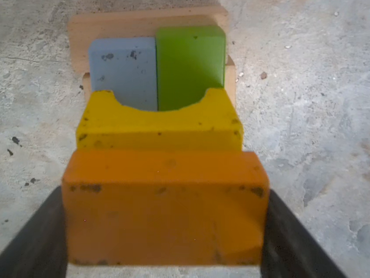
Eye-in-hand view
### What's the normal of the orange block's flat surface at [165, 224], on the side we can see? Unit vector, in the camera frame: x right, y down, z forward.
x=0.08, y=0.54, z=-0.84

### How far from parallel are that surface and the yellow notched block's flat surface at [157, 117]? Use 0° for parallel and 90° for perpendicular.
87 degrees.

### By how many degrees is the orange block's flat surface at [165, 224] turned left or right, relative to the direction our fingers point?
0 degrees.

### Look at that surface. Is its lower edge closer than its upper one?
No.

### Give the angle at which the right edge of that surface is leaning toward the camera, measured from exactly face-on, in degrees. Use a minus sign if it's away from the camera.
-2

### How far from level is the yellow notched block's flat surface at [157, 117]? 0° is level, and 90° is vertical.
89 degrees.

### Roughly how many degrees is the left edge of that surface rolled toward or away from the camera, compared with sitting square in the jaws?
Away by 1 degree.

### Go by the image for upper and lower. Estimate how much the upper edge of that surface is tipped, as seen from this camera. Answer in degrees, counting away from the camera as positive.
58

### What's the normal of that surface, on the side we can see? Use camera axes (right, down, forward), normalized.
x=0.02, y=-0.81, z=-0.58

